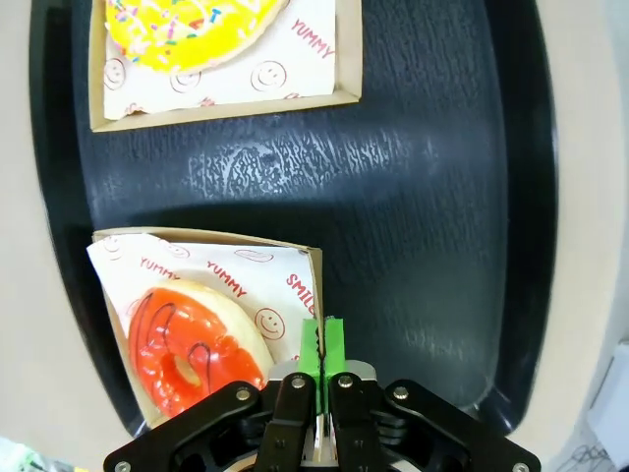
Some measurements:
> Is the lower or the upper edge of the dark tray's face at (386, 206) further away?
The lower edge.
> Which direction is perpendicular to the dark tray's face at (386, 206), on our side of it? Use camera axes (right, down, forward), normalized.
(-0.07, 0.26, -0.96)
